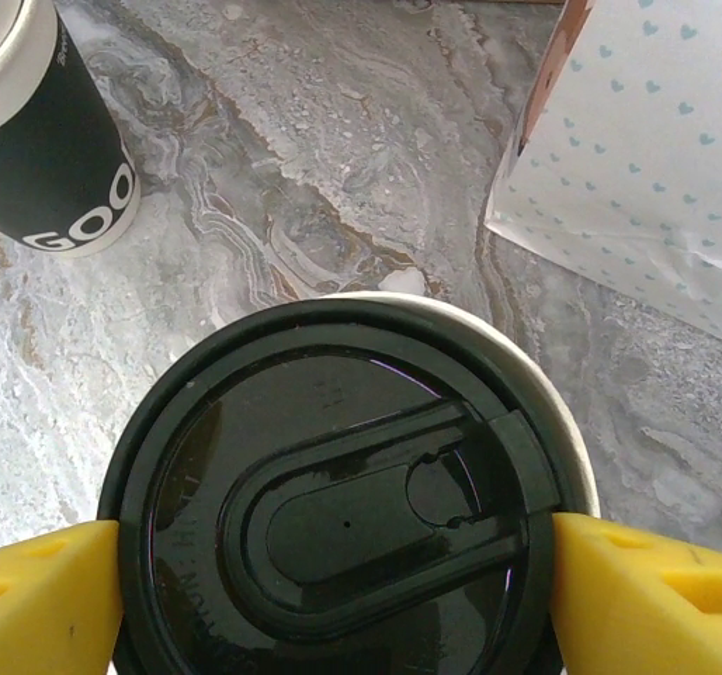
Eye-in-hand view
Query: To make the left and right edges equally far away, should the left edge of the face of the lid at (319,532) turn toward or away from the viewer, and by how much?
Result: turn it toward the viewer by 6 deg
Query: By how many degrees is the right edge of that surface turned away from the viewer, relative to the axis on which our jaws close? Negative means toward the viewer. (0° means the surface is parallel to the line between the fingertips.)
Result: -5
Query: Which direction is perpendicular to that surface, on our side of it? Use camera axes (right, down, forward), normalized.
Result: [-0.04, -0.40, -0.92]
